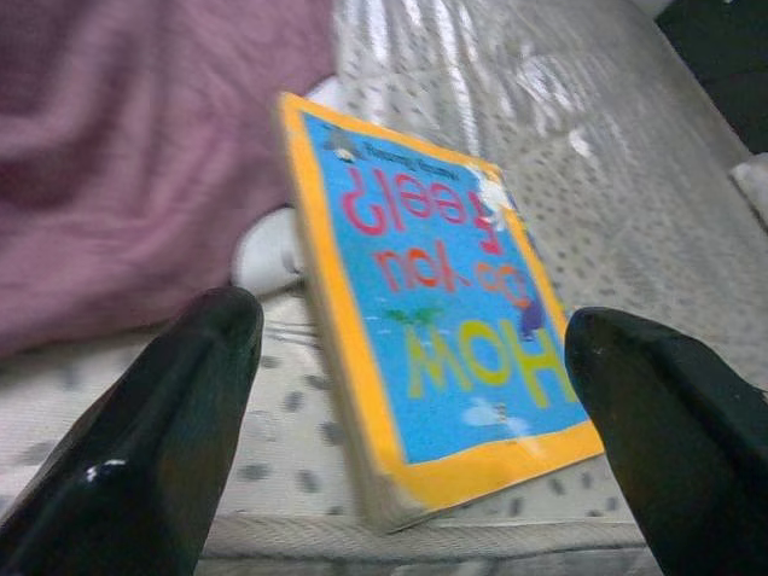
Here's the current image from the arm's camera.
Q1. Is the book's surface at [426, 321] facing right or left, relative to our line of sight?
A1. Right

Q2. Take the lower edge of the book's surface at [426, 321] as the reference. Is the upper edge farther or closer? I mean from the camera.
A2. Farther

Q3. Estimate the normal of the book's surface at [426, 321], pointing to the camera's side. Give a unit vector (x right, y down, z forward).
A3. (0.60, -0.49, -0.63)

